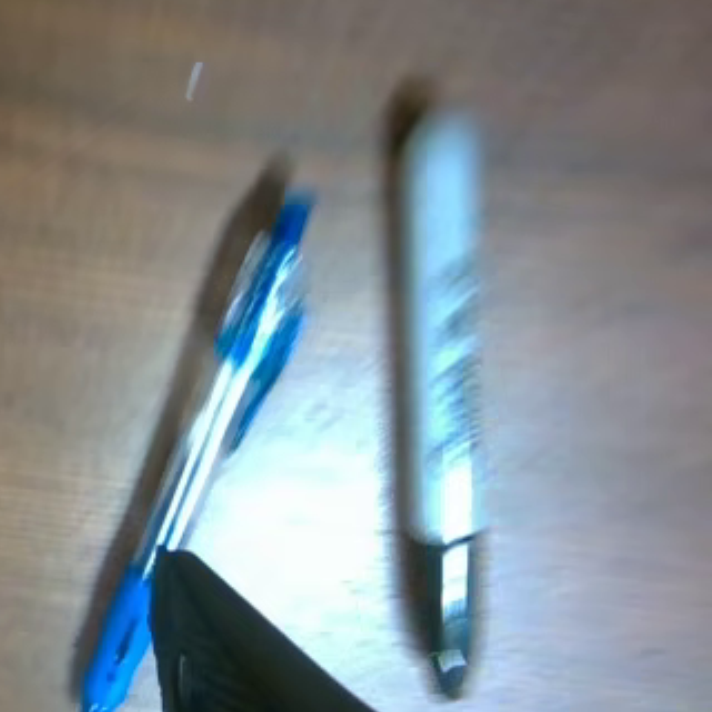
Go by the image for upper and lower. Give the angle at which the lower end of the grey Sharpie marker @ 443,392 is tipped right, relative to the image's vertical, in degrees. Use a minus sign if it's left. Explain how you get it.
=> Ends: lower 452,694; upper 434,109
Result: 2
